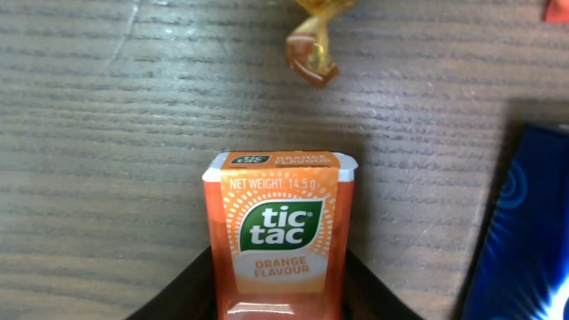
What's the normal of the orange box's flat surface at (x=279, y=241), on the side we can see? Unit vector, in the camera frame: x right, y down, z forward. (0.04, 0.25, -0.97)
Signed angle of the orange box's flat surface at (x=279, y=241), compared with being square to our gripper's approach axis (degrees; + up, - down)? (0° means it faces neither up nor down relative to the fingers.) 13
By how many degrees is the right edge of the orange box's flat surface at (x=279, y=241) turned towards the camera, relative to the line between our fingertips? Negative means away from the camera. -4
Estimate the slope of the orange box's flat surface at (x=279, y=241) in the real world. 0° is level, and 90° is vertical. 3°
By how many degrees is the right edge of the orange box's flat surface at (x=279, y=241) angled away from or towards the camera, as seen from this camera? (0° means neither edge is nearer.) 1° away from the camera
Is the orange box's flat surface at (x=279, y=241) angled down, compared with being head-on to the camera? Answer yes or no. yes
